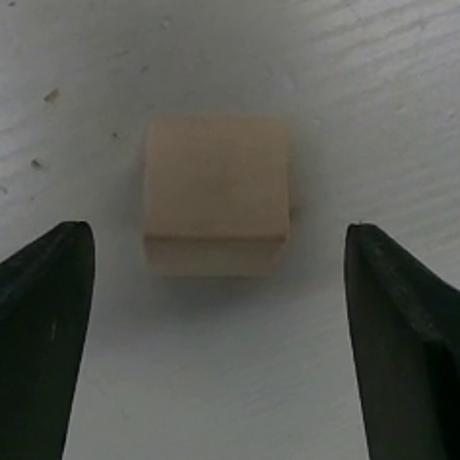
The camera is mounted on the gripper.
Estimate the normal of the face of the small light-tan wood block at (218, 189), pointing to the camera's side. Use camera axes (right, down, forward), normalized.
(0.16, -0.16, -0.97)
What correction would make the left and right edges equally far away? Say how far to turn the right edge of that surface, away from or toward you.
Turn it toward me by 9 deg.
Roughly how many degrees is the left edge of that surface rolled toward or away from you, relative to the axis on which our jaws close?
Toward by 10 deg.
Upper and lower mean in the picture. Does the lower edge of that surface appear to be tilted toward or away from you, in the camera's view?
Toward.
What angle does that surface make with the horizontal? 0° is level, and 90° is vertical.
34 deg.
